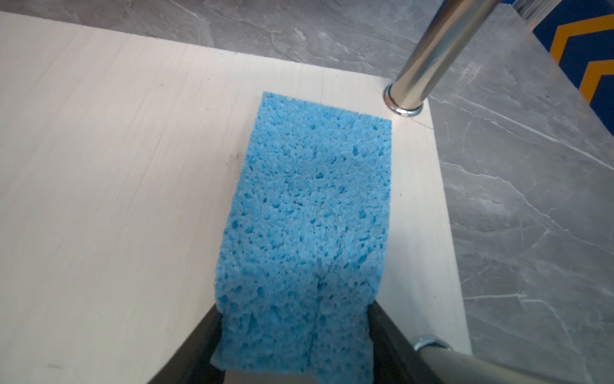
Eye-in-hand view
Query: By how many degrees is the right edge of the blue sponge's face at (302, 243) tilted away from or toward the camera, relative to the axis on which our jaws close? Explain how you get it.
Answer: Normal (right, down, forward): (0.14, -0.36, -0.92)
Line between the fingertips: (1.00, 0.00, 0.04)
Result: Away from the camera by 6 degrees.
